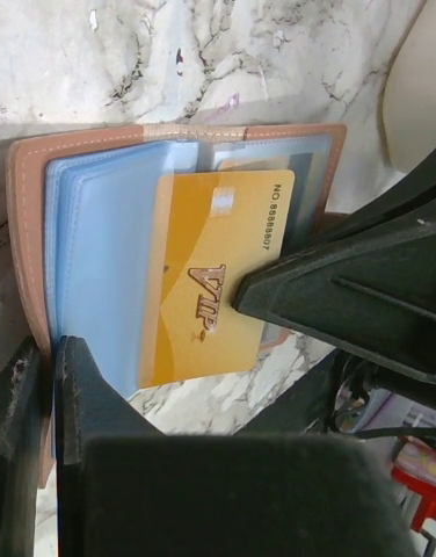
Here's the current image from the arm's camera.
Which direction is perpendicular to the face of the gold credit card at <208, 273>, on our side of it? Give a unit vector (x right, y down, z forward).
[0.55, 0.38, -0.74]
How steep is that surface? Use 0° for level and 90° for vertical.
23 degrees
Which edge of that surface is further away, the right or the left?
right
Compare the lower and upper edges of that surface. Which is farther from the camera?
lower
